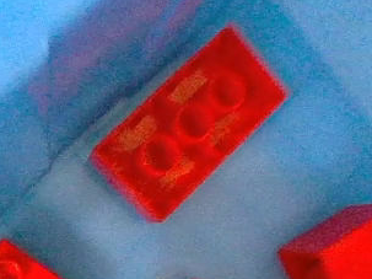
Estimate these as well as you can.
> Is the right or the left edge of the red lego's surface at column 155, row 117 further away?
right
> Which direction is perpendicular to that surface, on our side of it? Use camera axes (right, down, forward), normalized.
[0.28, -0.12, -0.95]
